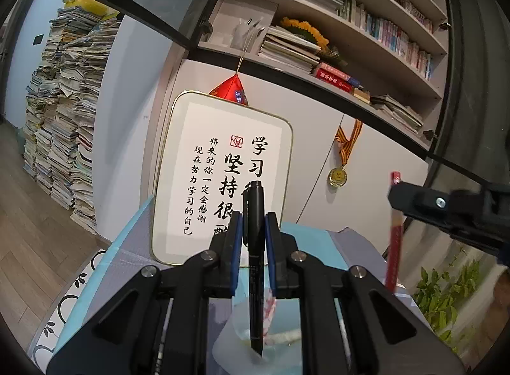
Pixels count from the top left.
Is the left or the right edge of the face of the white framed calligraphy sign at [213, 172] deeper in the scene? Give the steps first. Normal (right, down, forward): [0.43, 0.07, -0.90]
Result: right
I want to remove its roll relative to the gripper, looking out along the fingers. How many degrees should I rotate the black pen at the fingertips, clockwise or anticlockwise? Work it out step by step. Ends: upper [255, 180]; lower [257, 355]
Axis, lower to upper (right, down, forward): [-0.01, -0.96, 0.28]
Fingers: [-0.01, -0.36, 0.93]
Result: turn it clockwise by 1°
